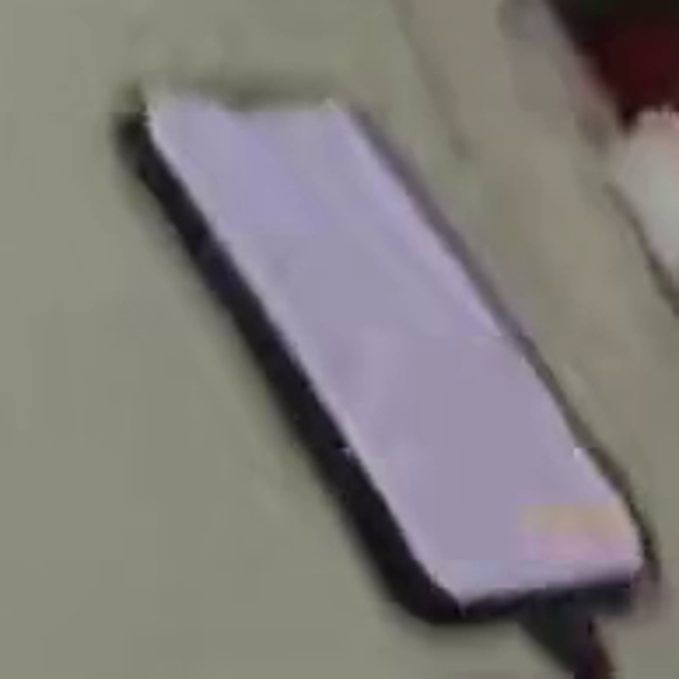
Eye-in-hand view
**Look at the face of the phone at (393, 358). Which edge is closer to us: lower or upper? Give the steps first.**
Normal (right, down, forward): [0.45, -0.73, -0.52]
Result: lower

